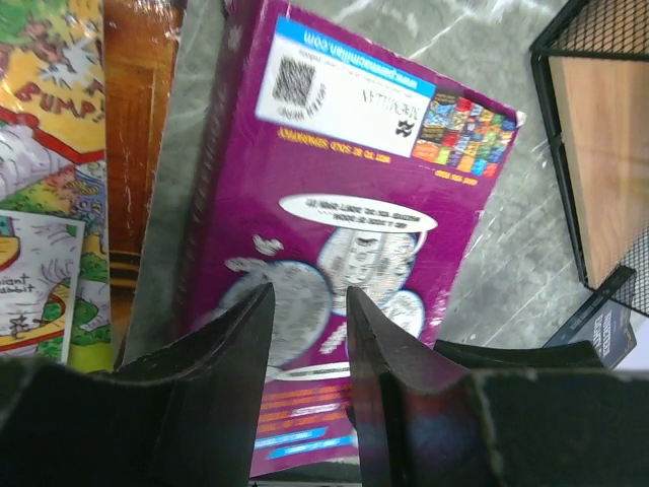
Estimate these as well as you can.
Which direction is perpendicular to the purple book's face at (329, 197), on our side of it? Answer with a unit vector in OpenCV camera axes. [0.47, 0.42, -0.78]
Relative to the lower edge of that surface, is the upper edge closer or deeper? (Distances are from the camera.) closer
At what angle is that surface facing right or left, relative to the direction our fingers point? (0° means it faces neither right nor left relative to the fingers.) 30° right
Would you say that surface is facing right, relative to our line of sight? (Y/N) Y
